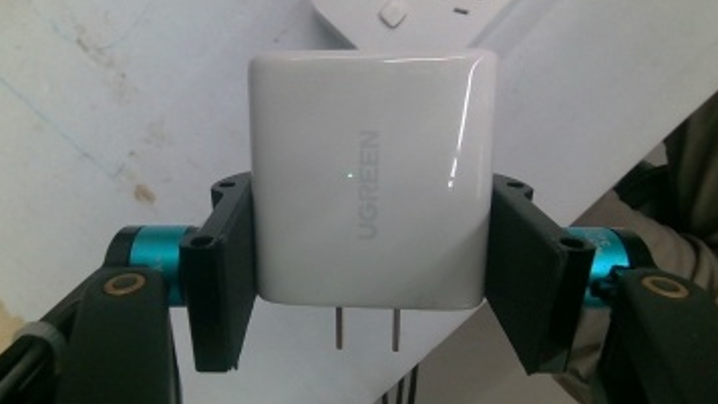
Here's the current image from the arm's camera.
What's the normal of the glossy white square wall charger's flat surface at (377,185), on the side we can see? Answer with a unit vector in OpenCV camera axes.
[0.06, 0.21, -0.98]

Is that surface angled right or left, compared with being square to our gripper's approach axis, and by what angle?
1 deg left.

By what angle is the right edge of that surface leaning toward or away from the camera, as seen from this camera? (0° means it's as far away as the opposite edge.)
6 deg away.

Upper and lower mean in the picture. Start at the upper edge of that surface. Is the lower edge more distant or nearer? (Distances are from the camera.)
More distant.

